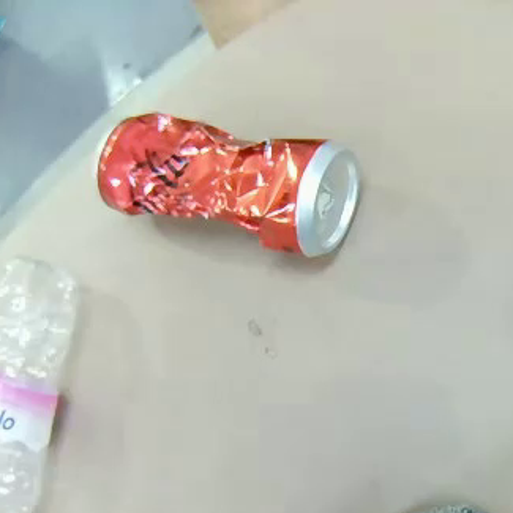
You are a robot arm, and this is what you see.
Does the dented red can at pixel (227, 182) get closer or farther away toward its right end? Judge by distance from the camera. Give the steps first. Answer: Ends: right (354, 216); left (99, 152)
Axis, left to right (right, down, forward): x=0.82, y=0.27, z=-0.49
Result: Closer.
